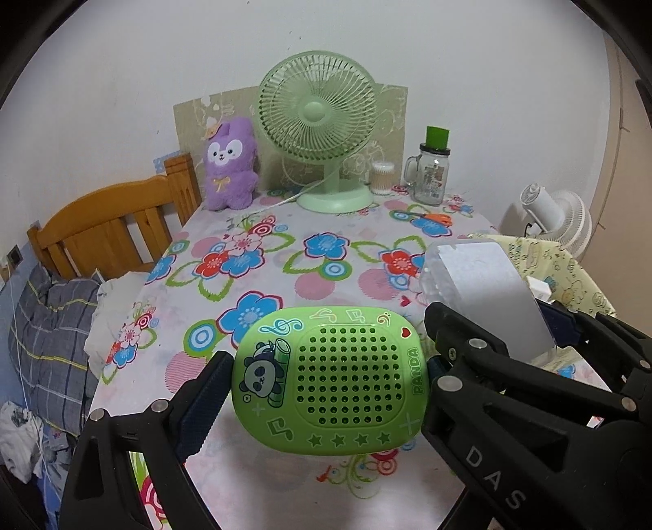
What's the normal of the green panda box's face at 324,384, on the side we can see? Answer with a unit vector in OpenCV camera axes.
[-0.01, -0.66, -0.75]

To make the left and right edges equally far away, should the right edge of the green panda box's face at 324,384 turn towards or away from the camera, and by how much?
Turn it away from the camera by 1°.

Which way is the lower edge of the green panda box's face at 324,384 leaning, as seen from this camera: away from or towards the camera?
Towards.

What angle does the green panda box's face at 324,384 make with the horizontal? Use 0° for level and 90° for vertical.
11°.

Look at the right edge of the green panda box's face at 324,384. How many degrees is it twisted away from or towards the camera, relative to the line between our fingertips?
Towards by 1°.

